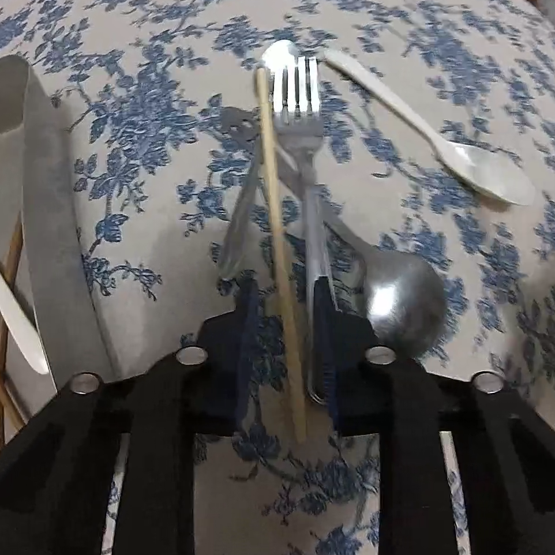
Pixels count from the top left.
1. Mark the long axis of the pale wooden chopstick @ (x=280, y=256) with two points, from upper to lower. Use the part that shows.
(x=260, y=67) and (x=302, y=442)
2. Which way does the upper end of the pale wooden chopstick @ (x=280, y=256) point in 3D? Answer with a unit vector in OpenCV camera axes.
[-0.10, -0.98, 0.20]
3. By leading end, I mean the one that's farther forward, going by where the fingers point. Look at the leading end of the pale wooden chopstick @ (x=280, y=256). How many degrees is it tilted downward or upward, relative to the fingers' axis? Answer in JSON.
{"direction": "up", "degrees": 51}
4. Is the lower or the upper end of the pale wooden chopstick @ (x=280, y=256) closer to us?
Lower.
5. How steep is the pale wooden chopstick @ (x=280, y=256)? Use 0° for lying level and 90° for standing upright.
2 deg.
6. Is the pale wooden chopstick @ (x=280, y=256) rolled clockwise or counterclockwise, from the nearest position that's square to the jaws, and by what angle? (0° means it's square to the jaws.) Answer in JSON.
{"direction": "CCW", "degrees": 8}
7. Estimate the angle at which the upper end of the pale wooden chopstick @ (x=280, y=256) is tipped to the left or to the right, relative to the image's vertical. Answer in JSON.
{"direction": "left", "degrees": 6}
